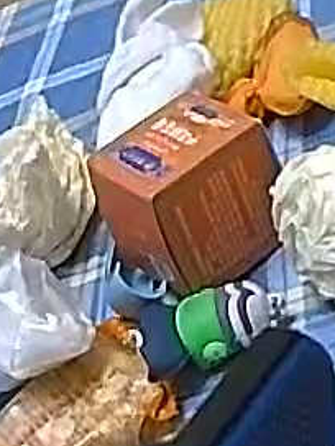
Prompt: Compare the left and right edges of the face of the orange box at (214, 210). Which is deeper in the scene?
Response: The right edge.

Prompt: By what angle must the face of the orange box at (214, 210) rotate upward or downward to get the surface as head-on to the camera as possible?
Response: Turn it 20° upward.

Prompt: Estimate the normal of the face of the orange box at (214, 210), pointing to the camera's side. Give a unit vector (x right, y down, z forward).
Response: (0.52, 0.29, -0.80)

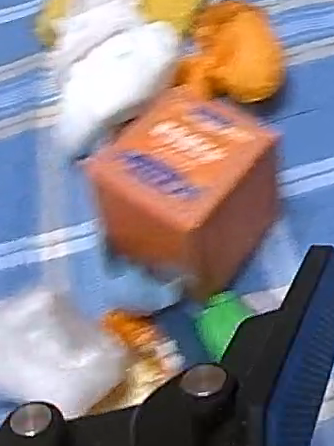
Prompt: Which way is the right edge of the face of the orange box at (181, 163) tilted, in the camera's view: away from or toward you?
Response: Toward me.

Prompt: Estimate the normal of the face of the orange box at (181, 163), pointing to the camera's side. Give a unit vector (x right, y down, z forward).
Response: (-0.16, -0.56, -0.81)

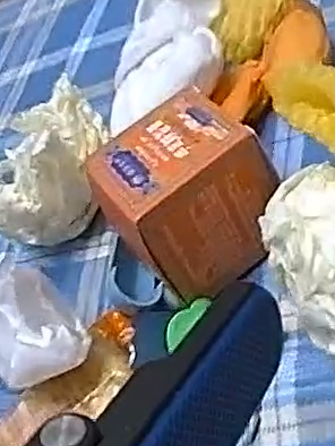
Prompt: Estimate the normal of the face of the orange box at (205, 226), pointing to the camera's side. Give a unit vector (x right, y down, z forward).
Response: (0.45, 0.43, -0.78)

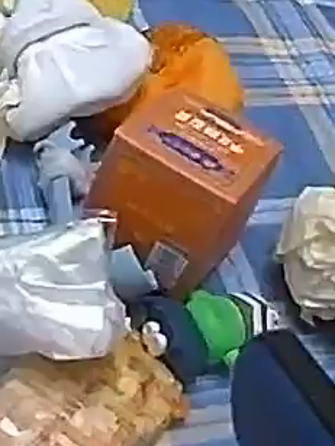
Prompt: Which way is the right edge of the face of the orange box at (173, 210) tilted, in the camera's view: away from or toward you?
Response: Toward me.

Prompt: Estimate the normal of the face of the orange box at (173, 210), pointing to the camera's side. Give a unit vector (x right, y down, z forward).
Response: (-0.38, 0.39, -0.84)

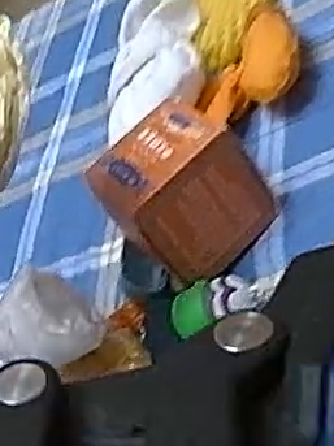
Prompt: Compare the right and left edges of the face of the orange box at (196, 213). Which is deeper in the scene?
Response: The right edge.

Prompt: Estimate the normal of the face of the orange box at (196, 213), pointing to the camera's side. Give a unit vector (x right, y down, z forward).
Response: (0.43, 0.35, -0.84)

